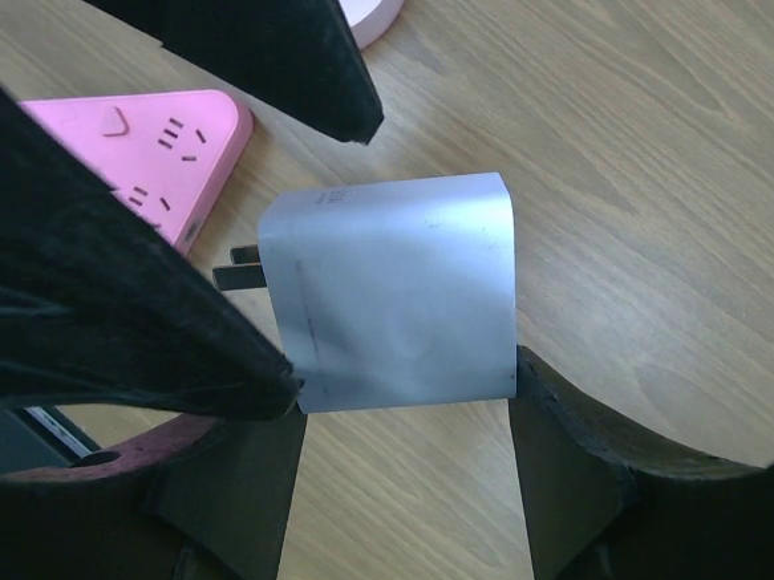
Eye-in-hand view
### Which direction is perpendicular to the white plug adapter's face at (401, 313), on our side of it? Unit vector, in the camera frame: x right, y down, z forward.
[-0.09, 0.41, -0.91]

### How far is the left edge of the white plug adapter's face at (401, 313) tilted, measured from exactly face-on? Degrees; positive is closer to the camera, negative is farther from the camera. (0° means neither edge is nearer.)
-4

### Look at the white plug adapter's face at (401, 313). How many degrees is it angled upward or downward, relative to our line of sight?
27° down

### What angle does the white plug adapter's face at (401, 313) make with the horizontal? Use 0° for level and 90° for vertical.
21°

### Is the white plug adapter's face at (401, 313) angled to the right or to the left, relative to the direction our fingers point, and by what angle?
1° left

